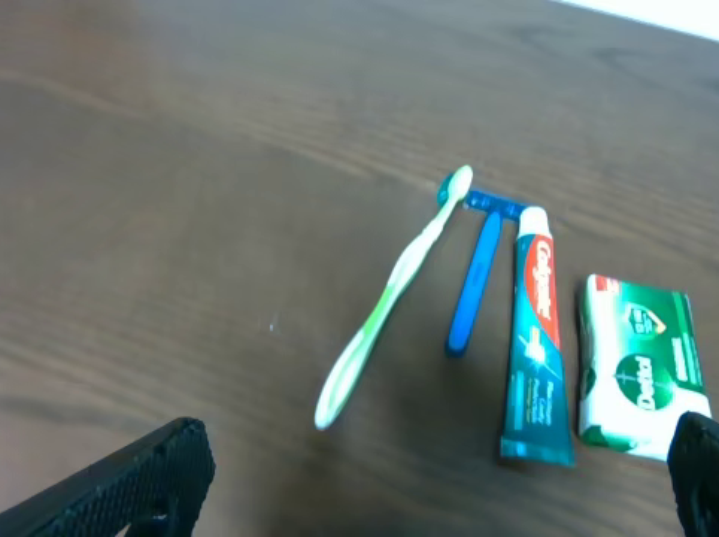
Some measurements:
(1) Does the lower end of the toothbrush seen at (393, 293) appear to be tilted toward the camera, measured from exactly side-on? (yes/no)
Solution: yes
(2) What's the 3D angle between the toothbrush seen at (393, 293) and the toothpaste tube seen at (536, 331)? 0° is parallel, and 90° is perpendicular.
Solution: 20 degrees
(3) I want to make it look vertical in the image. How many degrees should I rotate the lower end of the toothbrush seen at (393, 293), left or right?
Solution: turn it right by 32 degrees
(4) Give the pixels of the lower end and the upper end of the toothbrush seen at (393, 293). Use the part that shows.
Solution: (312, 425) and (470, 167)
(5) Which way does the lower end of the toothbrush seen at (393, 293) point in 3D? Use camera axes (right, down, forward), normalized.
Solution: (-0.48, 0.69, -0.54)
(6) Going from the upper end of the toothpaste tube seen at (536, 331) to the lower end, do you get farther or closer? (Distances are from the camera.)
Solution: closer
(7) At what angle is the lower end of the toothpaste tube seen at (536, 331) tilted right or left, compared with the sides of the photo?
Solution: right by 1 degree
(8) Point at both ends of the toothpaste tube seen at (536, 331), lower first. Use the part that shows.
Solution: (537, 462) and (533, 207)
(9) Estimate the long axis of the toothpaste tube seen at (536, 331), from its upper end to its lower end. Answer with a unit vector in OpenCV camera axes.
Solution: (-0.17, 0.84, -0.51)
